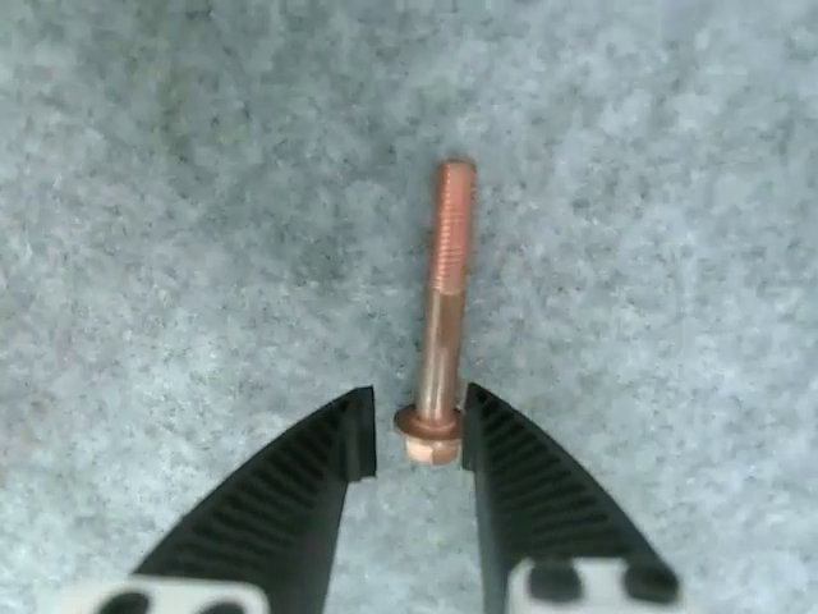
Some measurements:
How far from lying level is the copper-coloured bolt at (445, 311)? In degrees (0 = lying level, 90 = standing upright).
3°

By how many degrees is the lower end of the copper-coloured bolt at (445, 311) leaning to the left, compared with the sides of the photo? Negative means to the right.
6

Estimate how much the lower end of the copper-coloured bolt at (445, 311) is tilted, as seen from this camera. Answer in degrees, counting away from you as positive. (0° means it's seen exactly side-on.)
20

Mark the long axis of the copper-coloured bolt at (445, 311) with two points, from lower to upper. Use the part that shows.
(428, 462) and (461, 160)

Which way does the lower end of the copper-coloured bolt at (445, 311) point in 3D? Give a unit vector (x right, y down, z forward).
(-0.08, 0.94, 0.32)

